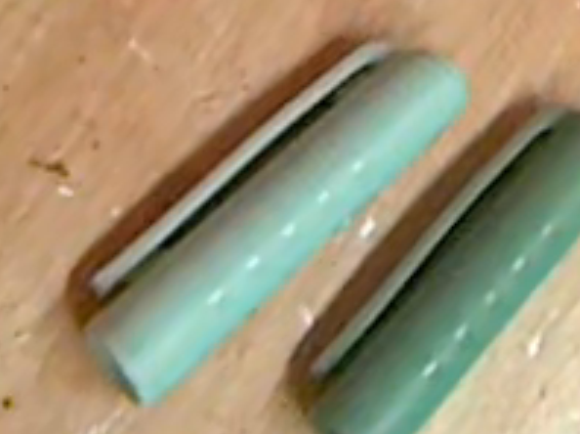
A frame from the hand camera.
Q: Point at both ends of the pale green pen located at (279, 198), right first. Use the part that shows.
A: (444, 53) and (99, 356)
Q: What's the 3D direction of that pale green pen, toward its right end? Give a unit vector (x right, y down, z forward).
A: (0.76, -0.61, 0.23)
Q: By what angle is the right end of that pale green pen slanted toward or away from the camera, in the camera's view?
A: 14 deg away from the camera.
